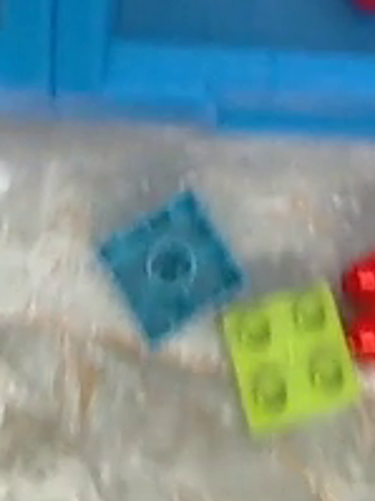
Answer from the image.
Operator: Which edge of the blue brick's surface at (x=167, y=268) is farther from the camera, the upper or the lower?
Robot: The upper edge
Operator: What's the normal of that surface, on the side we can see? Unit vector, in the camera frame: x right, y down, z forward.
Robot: x=0.09, y=-0.21, z=-0.97
